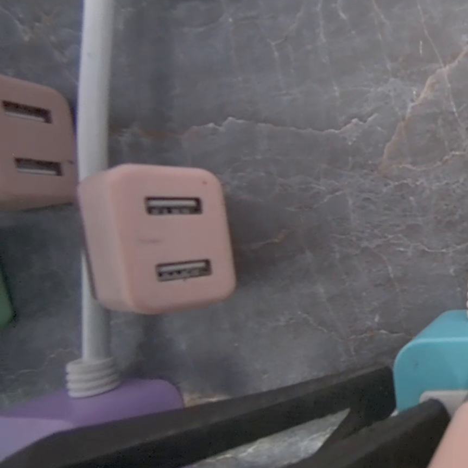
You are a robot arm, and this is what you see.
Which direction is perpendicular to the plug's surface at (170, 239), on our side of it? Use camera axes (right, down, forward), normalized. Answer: (0.31, -0.03, -0.95)
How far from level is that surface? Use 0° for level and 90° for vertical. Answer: 63°
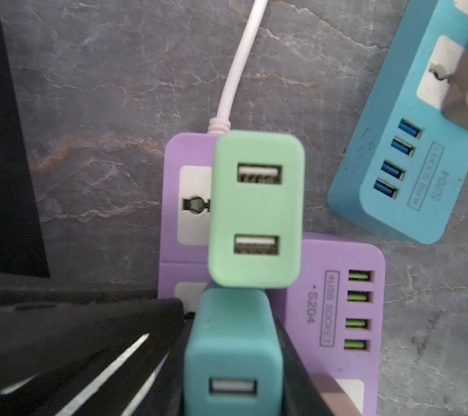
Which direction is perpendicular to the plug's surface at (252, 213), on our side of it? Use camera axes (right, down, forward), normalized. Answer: (0.09, 0.03, -1.00)
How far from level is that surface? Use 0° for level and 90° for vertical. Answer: 1°
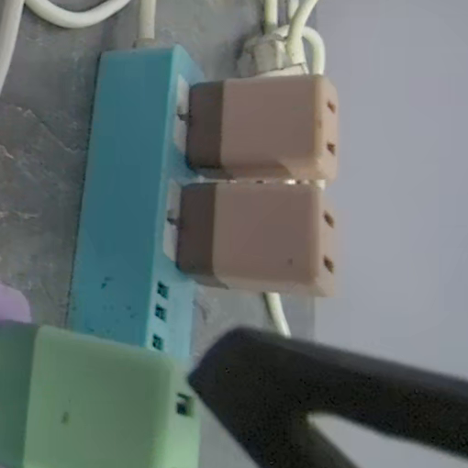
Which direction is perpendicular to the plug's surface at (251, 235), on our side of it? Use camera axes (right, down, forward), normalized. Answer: (-0.25, -0.28, -0.93)
